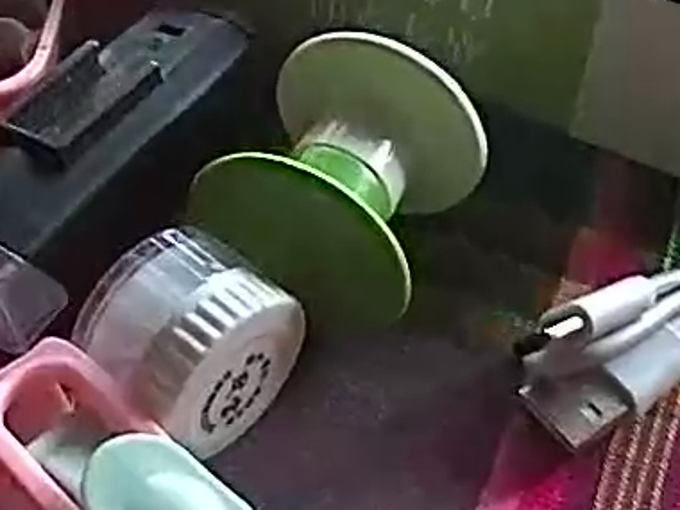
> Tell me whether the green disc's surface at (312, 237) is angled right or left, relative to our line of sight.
left
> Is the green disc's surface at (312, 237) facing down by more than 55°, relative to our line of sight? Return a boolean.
false
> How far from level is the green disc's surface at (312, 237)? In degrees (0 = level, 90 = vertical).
79°
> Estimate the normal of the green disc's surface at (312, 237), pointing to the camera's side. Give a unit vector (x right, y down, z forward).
(-0.35, 0.56, -0.75)
